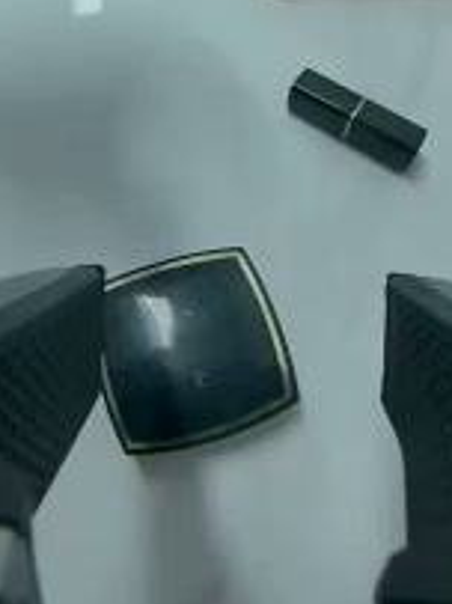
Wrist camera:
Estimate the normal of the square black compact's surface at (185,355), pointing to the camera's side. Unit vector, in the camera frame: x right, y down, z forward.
x=0.01, y=-0.24, z=-0.97
